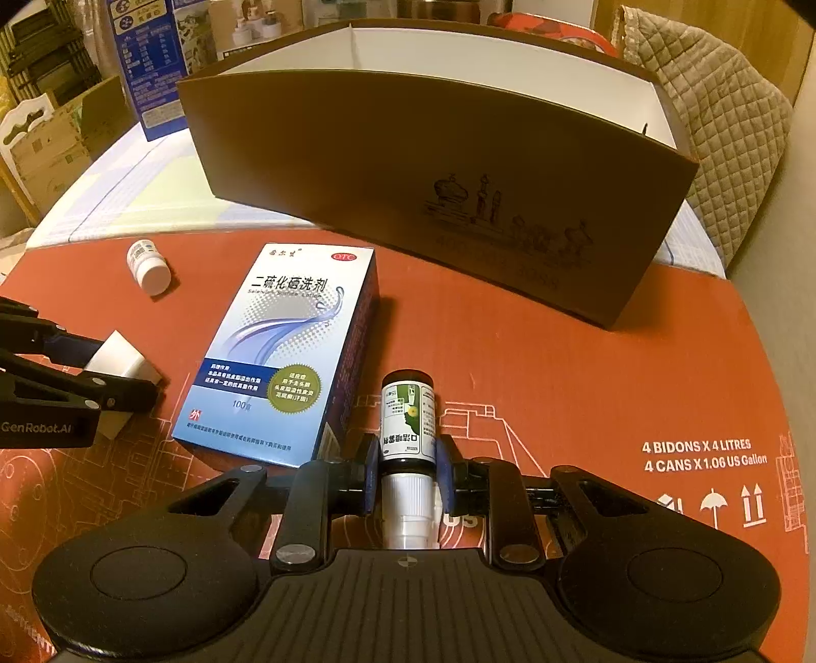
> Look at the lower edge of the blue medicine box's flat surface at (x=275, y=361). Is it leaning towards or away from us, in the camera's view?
towards
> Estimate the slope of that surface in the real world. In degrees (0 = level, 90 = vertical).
2 degrees
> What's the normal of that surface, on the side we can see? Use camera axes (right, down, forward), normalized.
(-0.01, -0.61, -0.79)
